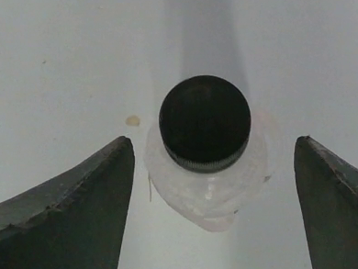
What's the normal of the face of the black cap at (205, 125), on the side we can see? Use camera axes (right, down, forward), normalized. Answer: (0.01, 0.04, -1.00)
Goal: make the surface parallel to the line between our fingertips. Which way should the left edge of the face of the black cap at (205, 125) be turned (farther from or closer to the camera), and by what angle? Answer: turn it farther from the camera by 6 deg
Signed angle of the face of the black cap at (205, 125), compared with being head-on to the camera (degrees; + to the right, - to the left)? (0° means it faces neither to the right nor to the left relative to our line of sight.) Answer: 4
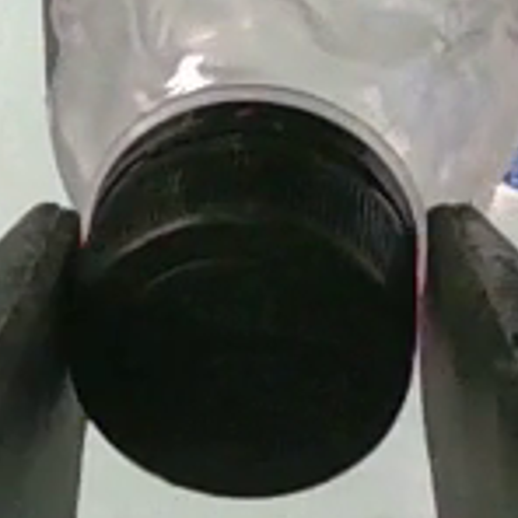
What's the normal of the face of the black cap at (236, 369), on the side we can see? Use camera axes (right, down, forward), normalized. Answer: (-0.03, 0.50, -0.87)
